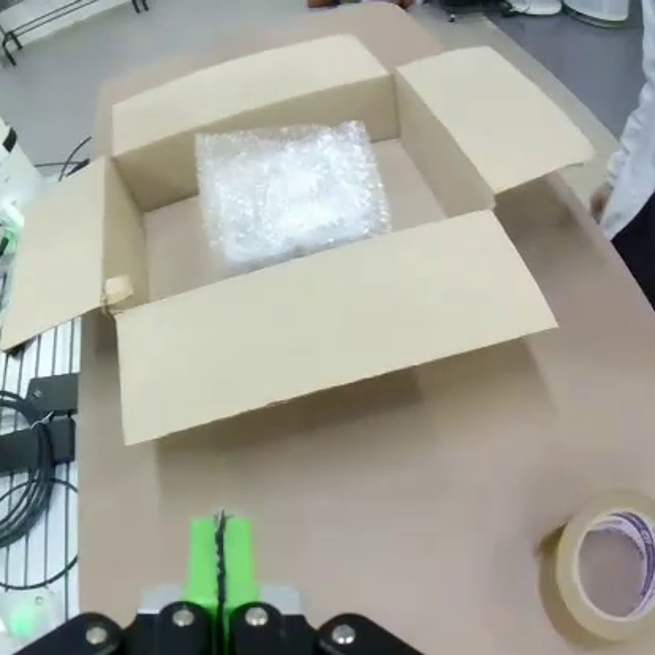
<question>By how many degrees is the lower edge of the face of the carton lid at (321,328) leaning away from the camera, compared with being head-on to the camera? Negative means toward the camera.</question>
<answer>-35</answer>
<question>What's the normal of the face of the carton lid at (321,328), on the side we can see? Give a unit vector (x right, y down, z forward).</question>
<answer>[-0.13, -0.58, -0.81]</answer>
